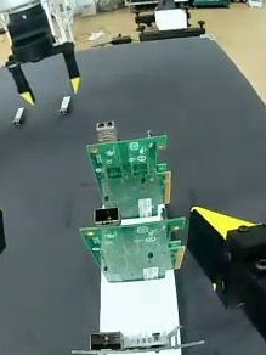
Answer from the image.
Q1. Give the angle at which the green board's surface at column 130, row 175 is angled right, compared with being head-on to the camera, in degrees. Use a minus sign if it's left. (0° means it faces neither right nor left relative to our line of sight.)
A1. 8

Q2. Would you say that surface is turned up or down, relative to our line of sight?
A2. Down.

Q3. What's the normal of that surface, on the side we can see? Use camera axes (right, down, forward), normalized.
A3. x=0.09, y=0.78, z=-0.62

